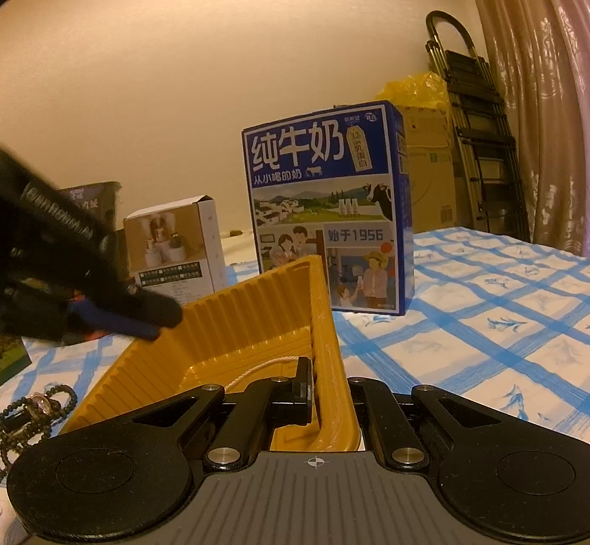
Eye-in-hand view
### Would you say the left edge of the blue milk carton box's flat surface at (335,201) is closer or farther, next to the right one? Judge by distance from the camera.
farther

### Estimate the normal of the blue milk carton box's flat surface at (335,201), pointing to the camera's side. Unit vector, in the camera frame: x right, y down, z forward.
(-0.49, 0.28, -0.83)

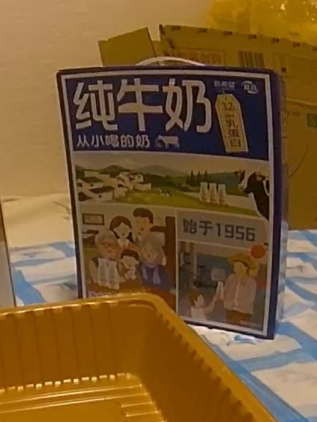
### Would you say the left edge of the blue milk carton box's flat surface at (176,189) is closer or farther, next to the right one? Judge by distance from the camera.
farther

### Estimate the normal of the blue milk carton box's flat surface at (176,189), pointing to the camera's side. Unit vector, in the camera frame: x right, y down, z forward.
(-0.31, 0.15, -0.94)

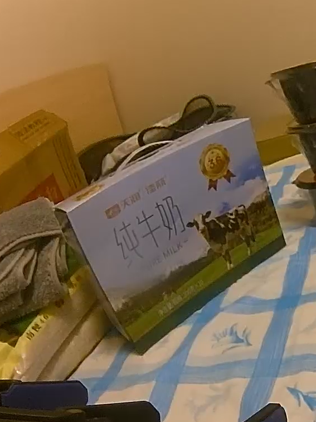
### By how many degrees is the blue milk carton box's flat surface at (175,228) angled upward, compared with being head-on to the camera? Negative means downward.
-5

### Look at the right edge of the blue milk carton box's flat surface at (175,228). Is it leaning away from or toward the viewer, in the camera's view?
away from the viewer

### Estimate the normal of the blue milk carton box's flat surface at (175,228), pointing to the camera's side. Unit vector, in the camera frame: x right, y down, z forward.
(0.37, 0.05, -0.93)

